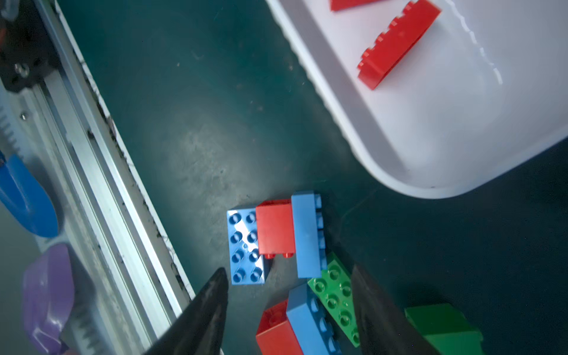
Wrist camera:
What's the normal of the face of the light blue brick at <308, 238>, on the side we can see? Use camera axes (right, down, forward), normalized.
x=-0.14, y=0.04, z=-0.99
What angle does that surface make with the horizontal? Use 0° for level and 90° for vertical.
0 degrees
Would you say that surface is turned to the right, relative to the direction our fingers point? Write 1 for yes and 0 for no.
0
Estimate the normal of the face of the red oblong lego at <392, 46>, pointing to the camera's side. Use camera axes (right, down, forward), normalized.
x=-0.15, y=0.08, z=-0.98
